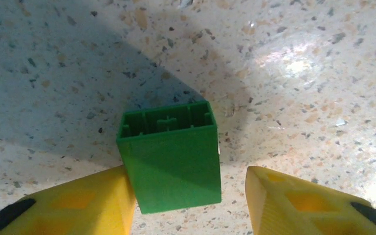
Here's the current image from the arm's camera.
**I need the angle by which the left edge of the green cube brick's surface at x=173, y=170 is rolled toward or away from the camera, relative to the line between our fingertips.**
Toward the camera by 7 degrees.

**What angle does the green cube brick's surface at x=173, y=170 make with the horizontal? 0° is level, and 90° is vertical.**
3 degrees.

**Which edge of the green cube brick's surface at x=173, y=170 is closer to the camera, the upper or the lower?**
The upper edge.

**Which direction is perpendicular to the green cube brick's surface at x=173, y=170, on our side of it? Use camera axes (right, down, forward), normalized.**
(0.10, 0.53, -0.84)

